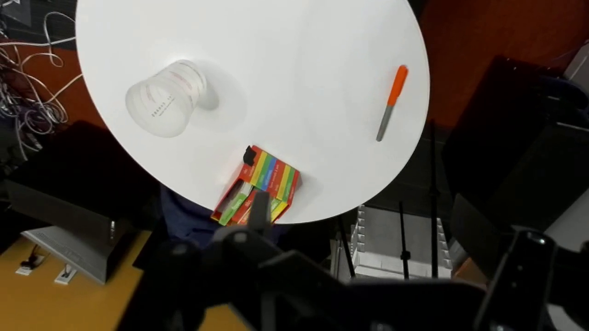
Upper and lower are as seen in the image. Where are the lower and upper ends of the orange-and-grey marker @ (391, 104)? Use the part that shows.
(378, 141) and (404, 65)
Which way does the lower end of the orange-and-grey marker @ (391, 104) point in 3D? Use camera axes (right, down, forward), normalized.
[-0.10, 0.73, 0.68]
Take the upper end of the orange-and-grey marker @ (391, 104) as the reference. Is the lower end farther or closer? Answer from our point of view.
farther
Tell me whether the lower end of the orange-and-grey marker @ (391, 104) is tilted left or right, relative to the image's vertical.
left
